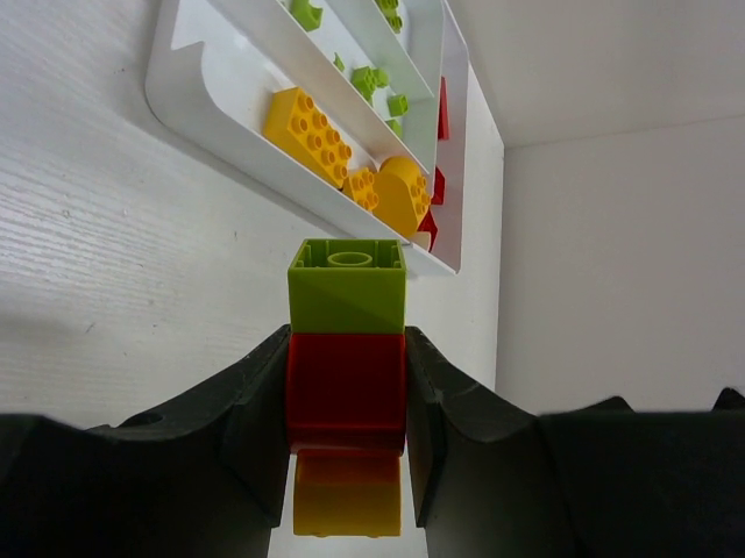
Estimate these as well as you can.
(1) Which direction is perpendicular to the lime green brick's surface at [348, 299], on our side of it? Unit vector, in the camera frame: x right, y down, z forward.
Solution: [0.03, 0.32, -0.95]
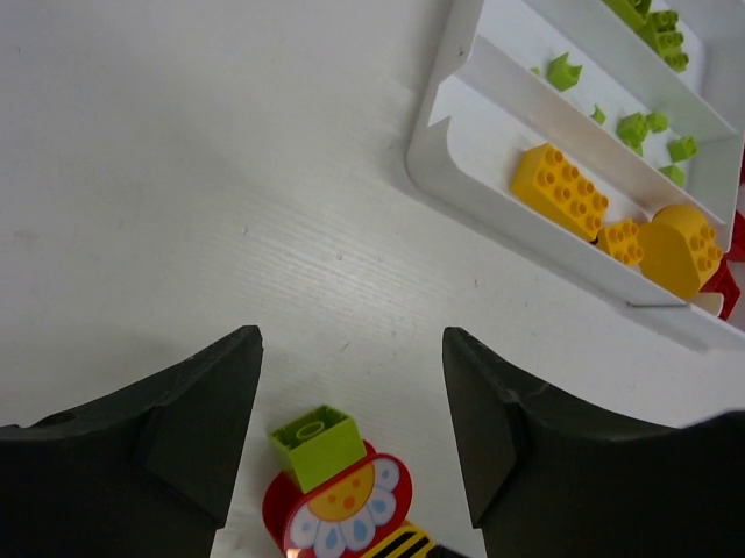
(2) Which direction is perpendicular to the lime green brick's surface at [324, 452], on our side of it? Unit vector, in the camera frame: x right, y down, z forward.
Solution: [0.46, -0.08, -0.88]
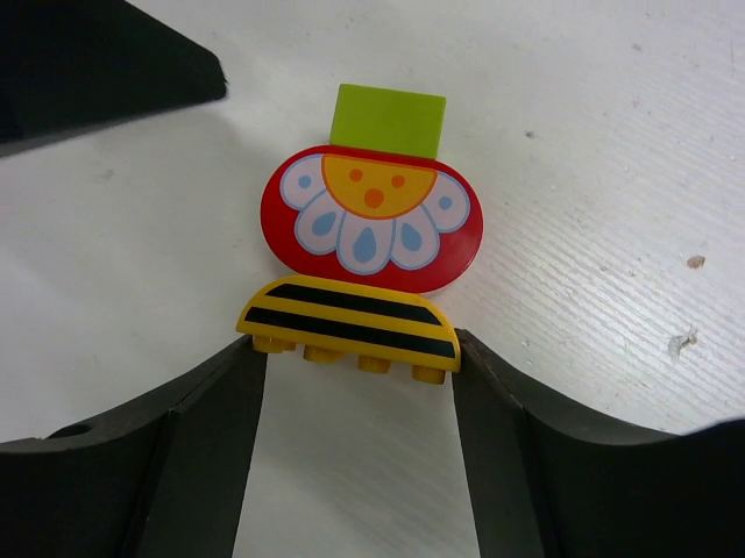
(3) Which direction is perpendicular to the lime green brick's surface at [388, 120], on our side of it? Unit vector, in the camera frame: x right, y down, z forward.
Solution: [-0.05, -0.09, -0.99]
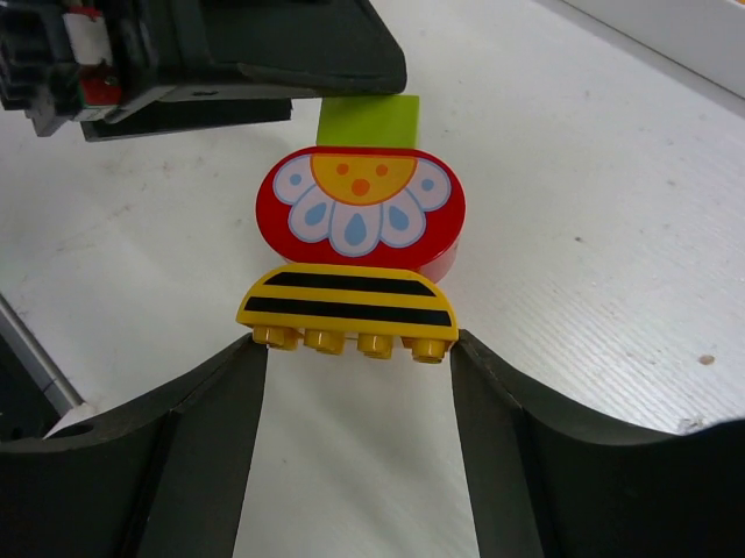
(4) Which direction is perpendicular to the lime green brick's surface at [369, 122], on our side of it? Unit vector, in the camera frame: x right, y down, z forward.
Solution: [-0.08, -0.23, -0.97]
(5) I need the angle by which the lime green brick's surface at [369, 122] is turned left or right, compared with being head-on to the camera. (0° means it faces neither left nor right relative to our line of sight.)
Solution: left by 6°
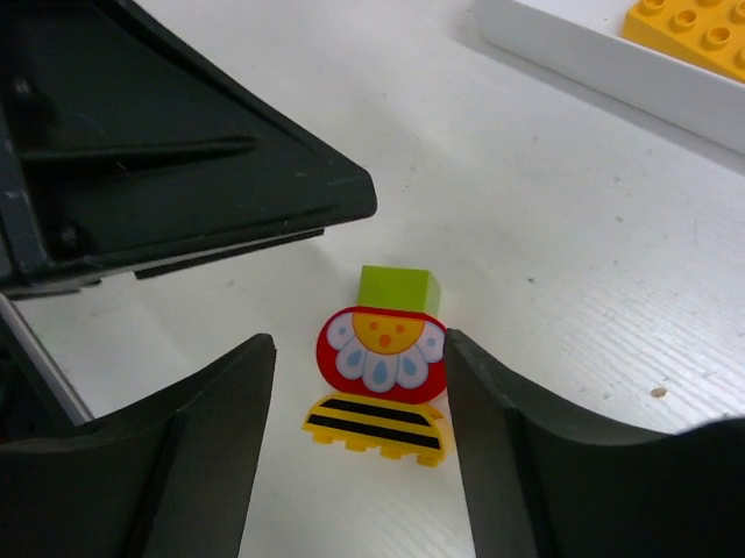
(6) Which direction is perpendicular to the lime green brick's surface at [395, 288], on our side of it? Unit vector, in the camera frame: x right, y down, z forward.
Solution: [-0.35, -0.28, -0.90]
